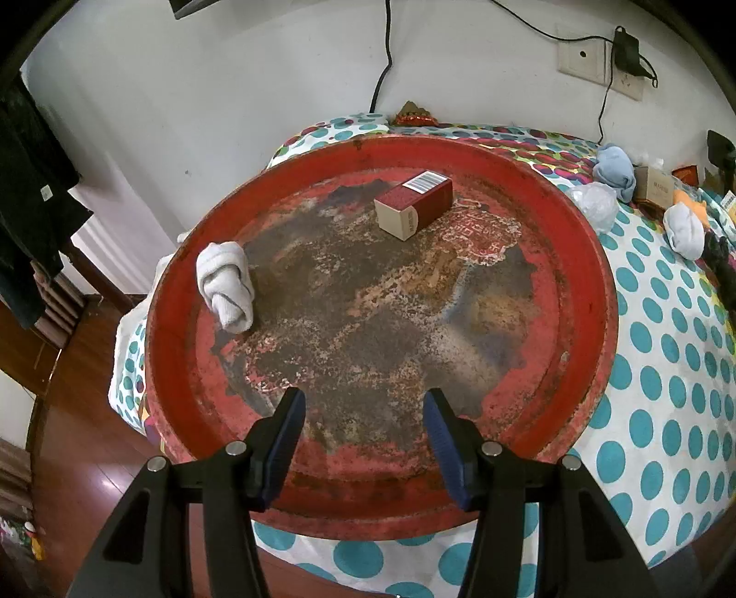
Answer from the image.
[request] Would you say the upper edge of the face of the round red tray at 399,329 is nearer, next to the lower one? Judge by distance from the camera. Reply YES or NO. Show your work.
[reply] Normal (right, down, forward): x=-0.17, y=-0.60, z=-0.78
Result: NO
